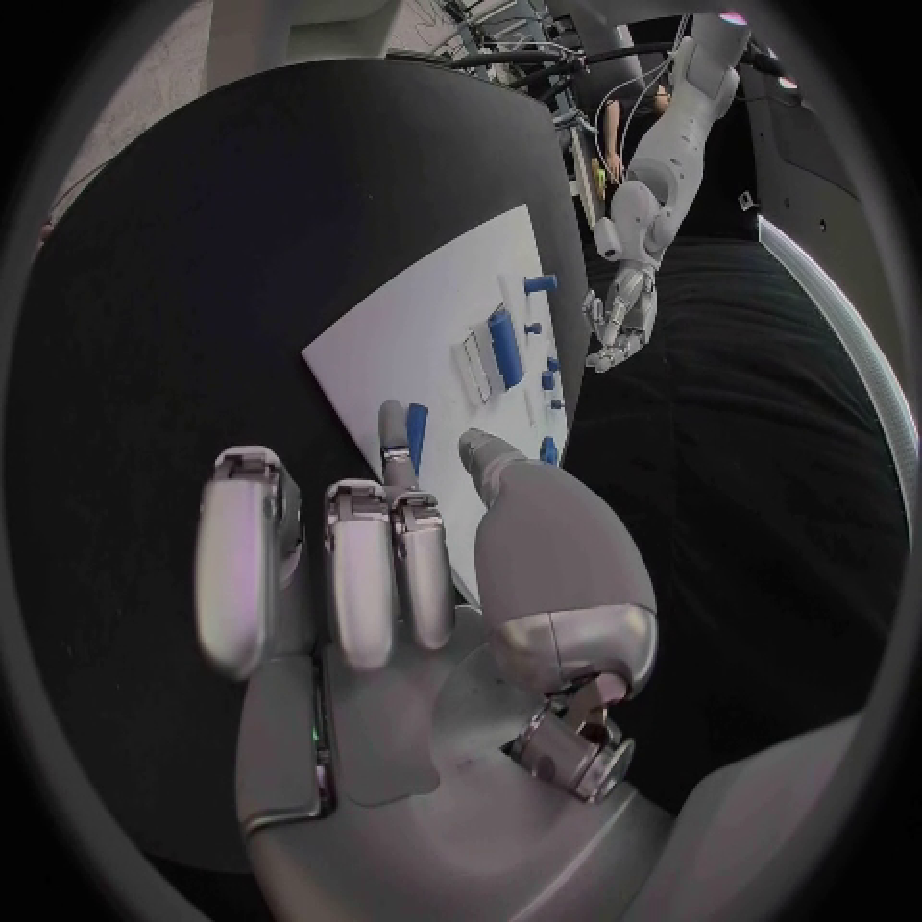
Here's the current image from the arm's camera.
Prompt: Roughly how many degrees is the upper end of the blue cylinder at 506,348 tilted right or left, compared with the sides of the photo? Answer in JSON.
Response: {"direction": "left", "degrees": 14}

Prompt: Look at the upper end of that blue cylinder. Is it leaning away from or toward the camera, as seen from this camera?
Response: Toward.

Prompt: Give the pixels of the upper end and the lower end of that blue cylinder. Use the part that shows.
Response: 496,310 and 515,386

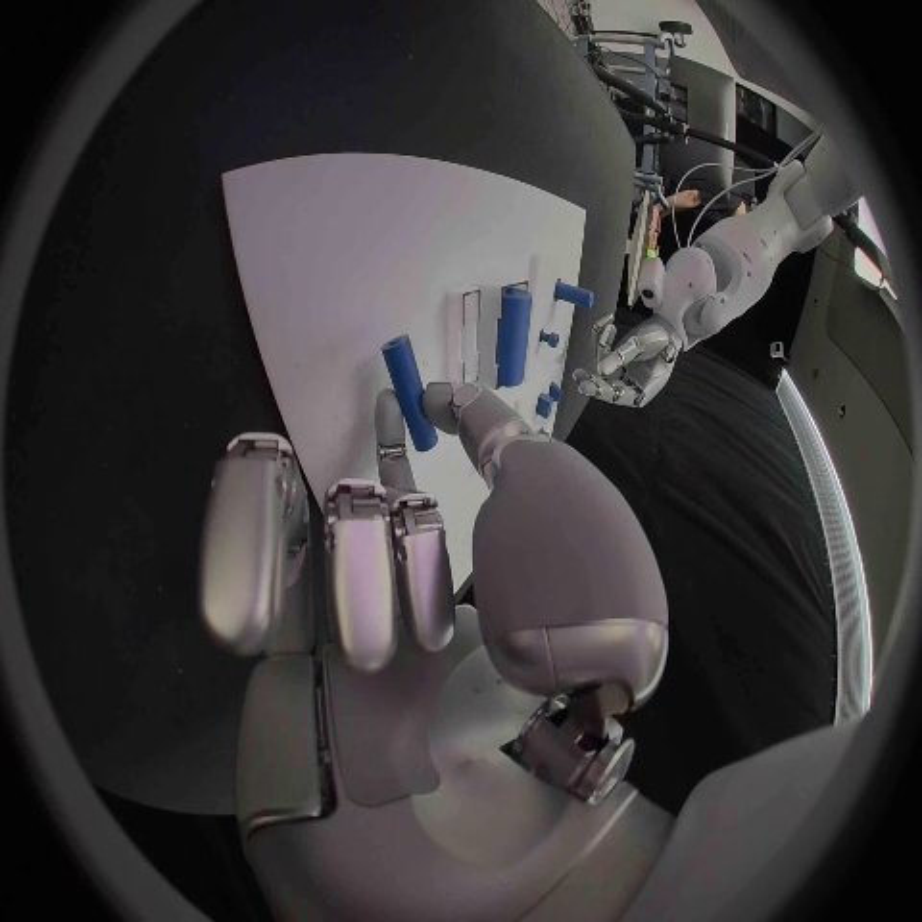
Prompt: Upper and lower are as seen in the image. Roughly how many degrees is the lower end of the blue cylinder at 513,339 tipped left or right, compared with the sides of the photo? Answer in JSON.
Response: {"direction": "left", "degrees": 4}

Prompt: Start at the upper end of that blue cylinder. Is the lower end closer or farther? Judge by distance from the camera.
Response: Farther.

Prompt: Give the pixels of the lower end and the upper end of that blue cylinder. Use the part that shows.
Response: 509,388 and 516,288

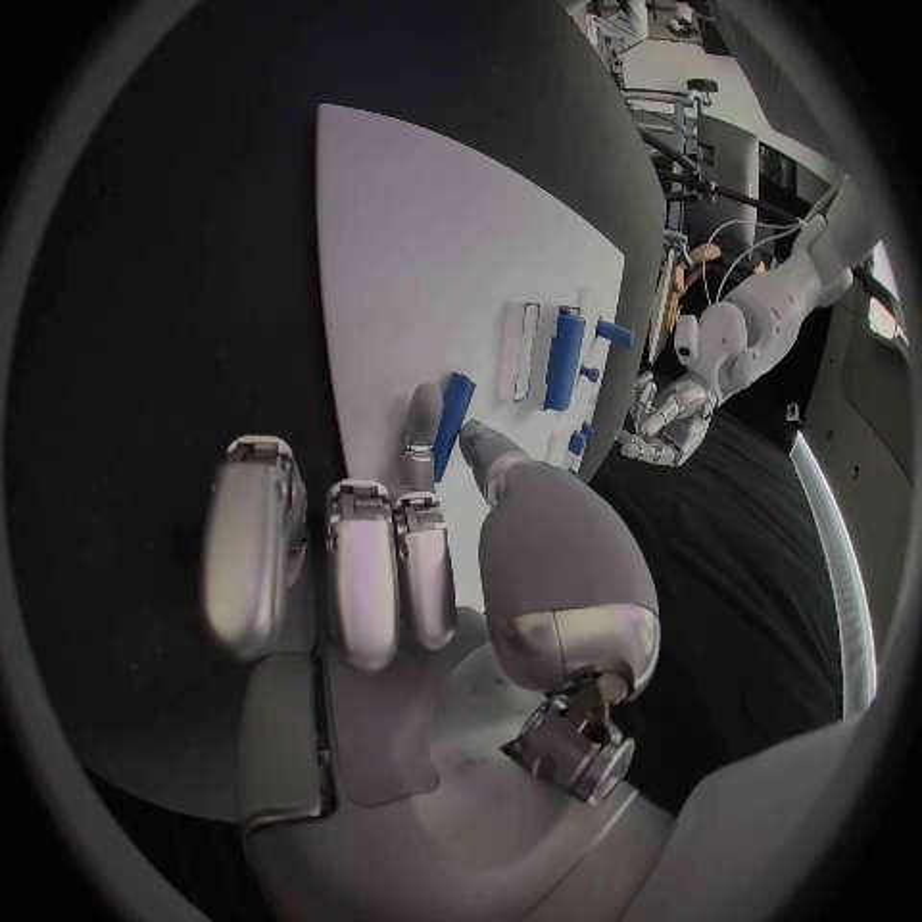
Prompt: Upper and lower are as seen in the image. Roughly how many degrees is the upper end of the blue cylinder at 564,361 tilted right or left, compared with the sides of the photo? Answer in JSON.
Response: {"direction": "right", "degrees": 11}

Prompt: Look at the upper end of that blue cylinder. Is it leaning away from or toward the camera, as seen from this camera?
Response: Toward.

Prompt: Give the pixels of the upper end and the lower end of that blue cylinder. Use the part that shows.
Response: 573,310 and 553,411

